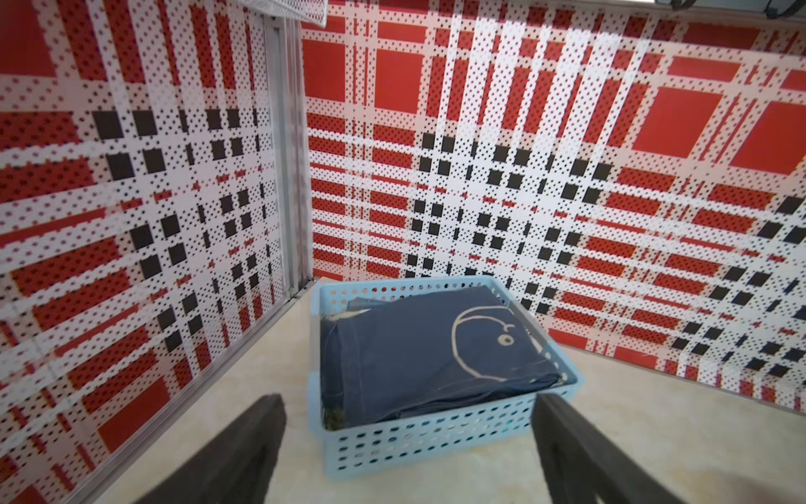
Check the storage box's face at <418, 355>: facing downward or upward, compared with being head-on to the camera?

Upward.

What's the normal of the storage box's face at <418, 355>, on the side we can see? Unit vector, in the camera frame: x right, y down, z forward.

(-0.02, -0.89, -0.46)

